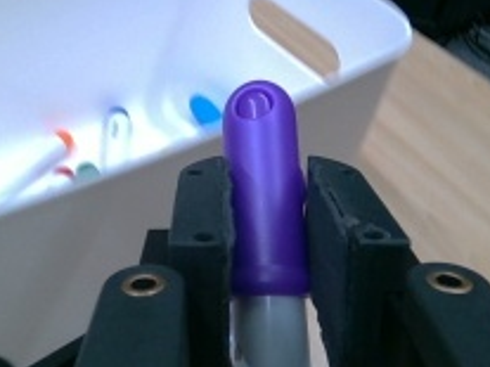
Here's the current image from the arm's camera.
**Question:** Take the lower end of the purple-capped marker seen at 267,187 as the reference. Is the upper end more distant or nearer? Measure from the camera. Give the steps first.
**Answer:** Ends: upper 256,81; lower 279,296
Axis, lower to upper (right, down, forward): x=-0.08, y=-0.94, z=0.34
Result: More distant

